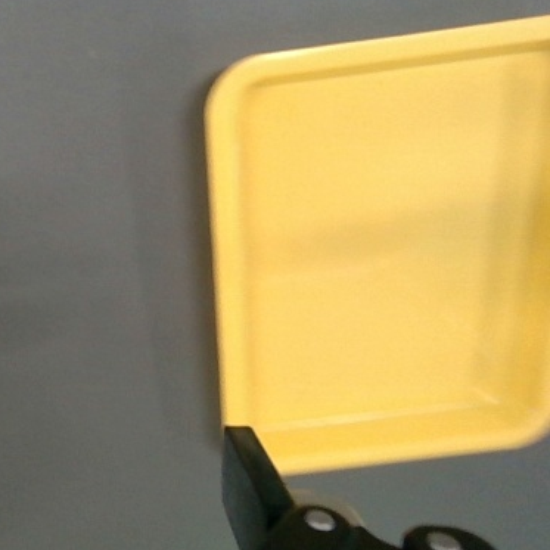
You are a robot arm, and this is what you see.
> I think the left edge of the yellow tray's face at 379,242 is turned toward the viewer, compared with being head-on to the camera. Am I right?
yep
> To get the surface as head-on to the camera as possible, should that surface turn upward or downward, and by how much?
turn it upward by 24°
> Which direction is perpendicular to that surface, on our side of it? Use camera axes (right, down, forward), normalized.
x=0.31, y=0.41, z=-0.86
